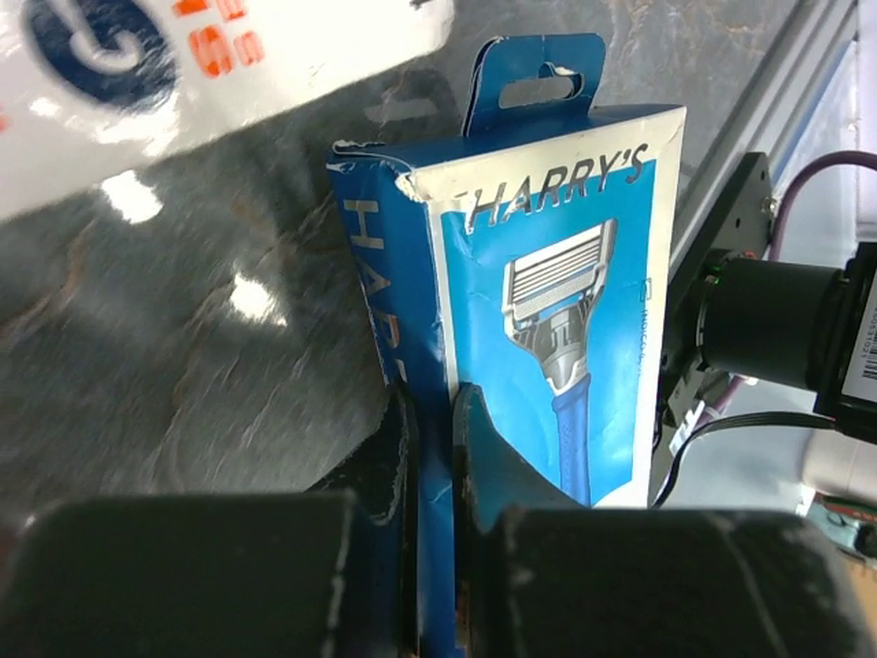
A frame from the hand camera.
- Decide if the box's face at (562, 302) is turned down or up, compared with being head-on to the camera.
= down
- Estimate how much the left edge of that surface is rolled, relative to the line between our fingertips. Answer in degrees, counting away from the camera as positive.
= -38
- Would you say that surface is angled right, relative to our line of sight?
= yes
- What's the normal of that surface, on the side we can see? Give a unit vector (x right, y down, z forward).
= (0.61, 0.30, -0.73)
